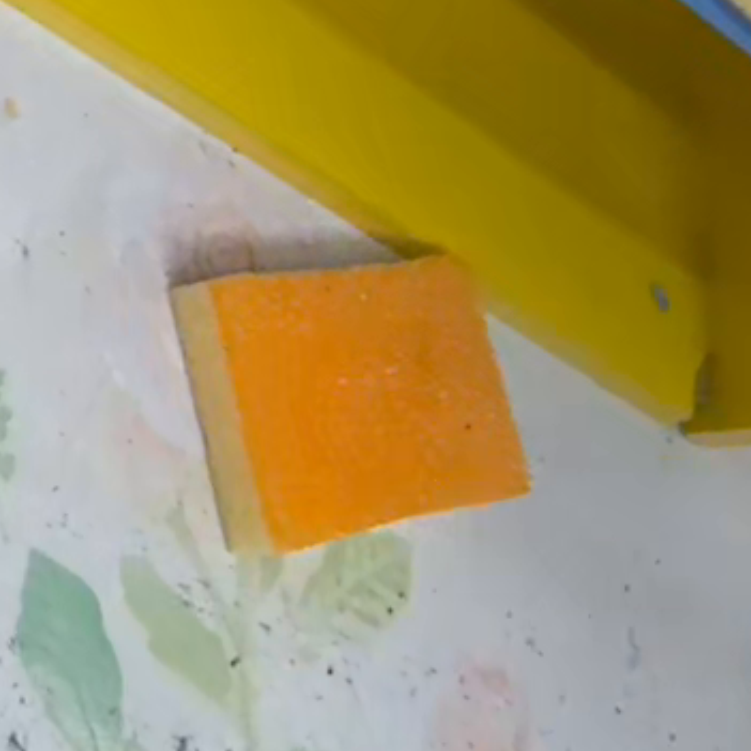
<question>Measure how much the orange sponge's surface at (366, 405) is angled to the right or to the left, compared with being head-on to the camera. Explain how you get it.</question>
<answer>Normal (right, down, forward): x=0.77, y=-0.17, z=-0.61
Result: right by 51°</answer>
